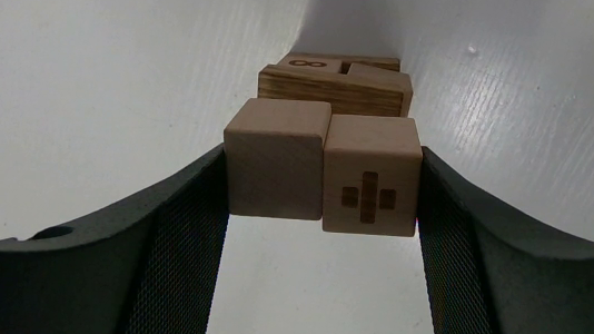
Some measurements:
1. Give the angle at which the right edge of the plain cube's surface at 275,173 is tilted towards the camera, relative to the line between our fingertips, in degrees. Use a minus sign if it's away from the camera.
5
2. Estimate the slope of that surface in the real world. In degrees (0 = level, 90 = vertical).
2°
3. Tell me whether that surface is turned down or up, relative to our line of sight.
down
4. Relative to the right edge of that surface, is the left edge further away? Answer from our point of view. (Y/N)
Y
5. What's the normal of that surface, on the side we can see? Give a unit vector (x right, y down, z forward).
x=-0.19, y=0.47, z=-0.86
